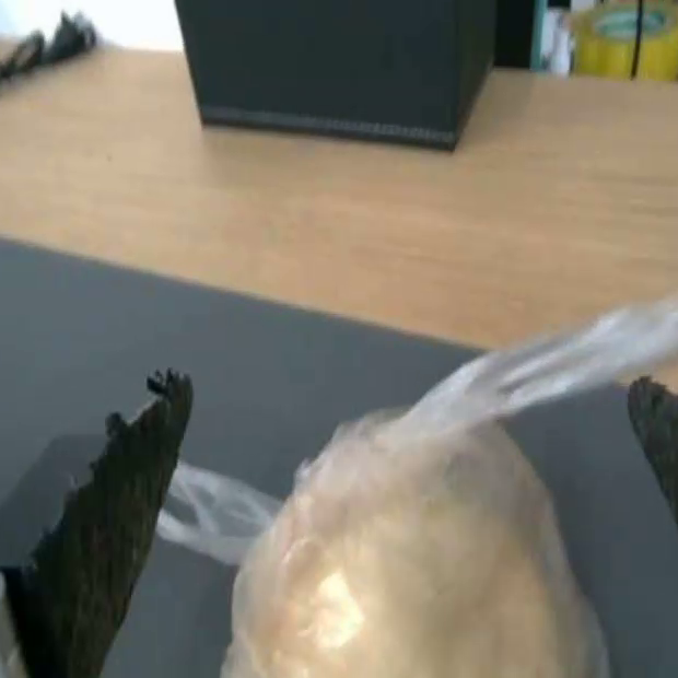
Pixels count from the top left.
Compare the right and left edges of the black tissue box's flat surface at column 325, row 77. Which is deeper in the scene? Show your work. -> Normal (right, down, forward): (-0.39, 0.63, -0.67)
Result: Left.
